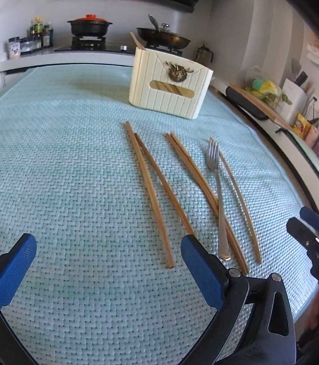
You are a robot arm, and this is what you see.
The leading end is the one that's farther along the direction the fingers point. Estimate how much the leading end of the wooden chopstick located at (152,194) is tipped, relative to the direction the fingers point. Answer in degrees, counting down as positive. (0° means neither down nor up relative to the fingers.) -35
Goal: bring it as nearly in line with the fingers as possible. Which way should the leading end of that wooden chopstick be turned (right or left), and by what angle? Turn it 7 degrees right
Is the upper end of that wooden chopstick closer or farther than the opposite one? Farther
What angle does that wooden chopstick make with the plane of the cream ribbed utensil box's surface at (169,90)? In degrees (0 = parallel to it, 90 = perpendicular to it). 76 degrees
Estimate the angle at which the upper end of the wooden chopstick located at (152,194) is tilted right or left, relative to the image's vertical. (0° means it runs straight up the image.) 17 degrees left
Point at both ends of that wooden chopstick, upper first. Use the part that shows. (126,121) and (172,267)
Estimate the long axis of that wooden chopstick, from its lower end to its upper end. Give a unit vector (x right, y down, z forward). [-0.28, -0.75, 0.59]
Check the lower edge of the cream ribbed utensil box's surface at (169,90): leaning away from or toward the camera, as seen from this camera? Away
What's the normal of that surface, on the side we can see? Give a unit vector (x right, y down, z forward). [0.06, 0.75, -0.66]
